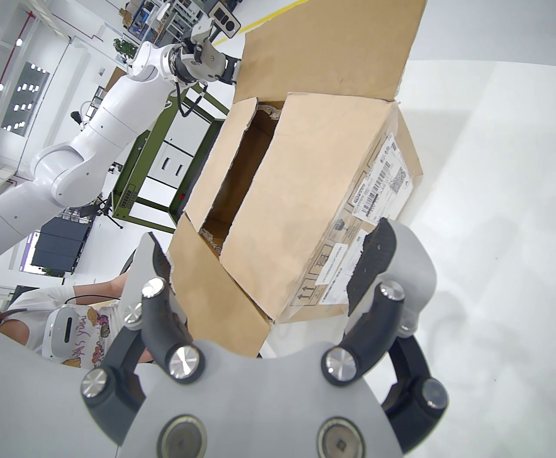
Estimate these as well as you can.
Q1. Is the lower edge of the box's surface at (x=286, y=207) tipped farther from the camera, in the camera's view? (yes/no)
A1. no

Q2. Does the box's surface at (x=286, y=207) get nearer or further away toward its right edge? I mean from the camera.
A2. nearer

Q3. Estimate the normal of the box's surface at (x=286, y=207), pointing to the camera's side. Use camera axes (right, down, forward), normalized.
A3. x=-0.64, y=-0.21, z=-0.73

